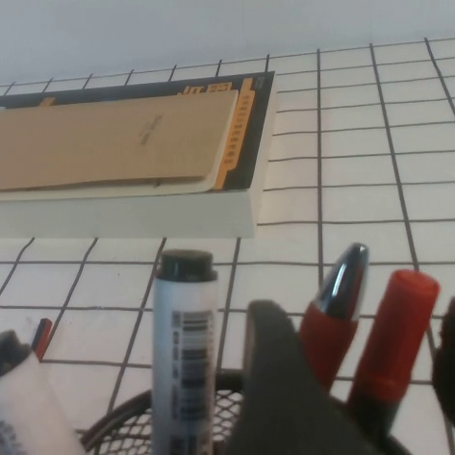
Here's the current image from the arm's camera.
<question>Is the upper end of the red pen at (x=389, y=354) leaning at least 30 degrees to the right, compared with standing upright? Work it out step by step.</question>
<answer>Ends: upper (x=419, y=272); lower (x=359, y=437)
Axis, lower to upper (right, down, forward): (0.20, -0.92, -0.34)
Up: (-0.11, -0.80, -0.59)
Result: no</answer>
